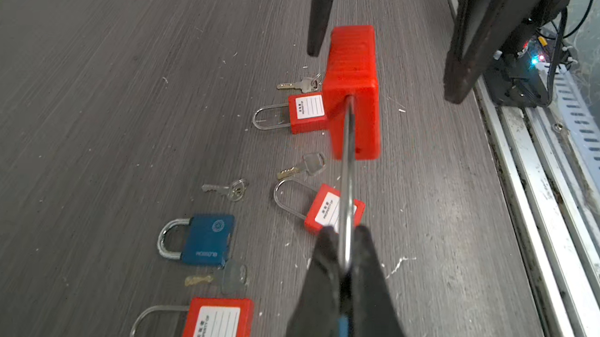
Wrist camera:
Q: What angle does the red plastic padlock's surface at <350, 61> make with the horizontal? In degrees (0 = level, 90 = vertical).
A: 15°
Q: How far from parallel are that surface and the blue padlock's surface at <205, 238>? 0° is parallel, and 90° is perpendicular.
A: 15°
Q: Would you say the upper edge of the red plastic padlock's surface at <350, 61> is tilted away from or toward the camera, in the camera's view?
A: Away
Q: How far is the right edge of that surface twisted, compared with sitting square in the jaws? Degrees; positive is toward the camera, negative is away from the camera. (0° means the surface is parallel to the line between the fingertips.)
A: 4
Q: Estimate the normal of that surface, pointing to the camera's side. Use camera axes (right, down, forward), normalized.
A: [-0.16, -0.62, -0.77]
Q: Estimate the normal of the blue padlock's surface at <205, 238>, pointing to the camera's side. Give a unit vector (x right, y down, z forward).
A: [-0.07, -0.41, -0.91]
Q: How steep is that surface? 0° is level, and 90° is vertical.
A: 1°
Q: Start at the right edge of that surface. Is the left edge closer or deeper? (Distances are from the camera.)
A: Deeper
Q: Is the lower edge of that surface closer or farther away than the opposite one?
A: Closer
